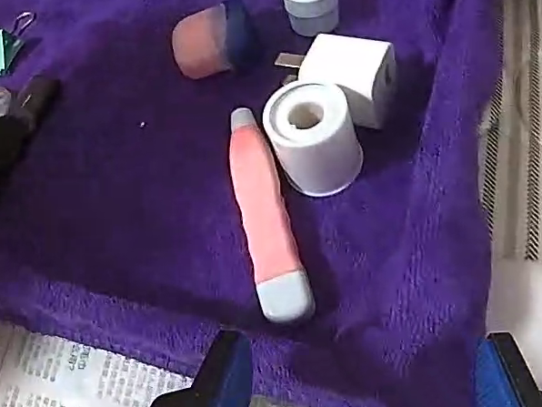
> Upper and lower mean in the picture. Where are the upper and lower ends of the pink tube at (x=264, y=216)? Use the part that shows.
(x=240, y=108) and (x=291, y=324)
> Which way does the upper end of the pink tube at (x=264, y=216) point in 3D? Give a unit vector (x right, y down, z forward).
[-0.20, -0.81, 0.55]
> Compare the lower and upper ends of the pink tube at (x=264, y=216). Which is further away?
upper
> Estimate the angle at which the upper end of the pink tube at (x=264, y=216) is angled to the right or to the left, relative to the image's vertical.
13 deg left
